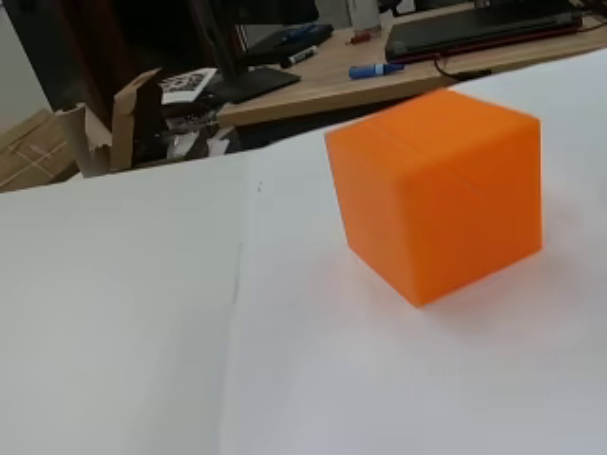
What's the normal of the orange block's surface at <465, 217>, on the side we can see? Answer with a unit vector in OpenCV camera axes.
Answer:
x=0.36, y=0.38, z=-0.85
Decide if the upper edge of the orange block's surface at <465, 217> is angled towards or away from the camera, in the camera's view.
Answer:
Towards.
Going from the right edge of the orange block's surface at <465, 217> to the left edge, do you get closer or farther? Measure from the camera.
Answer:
Closer.
